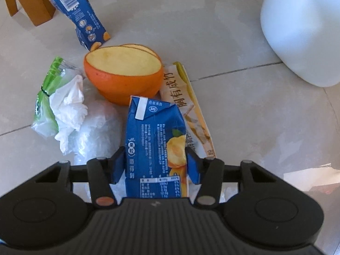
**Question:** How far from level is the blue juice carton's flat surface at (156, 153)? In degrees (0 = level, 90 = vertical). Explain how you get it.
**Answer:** Normal (right, down, forward): (0.06, -0.23, -0.97)
Up: (0.01, -0.31, -0.95)
Result: 6 degrees

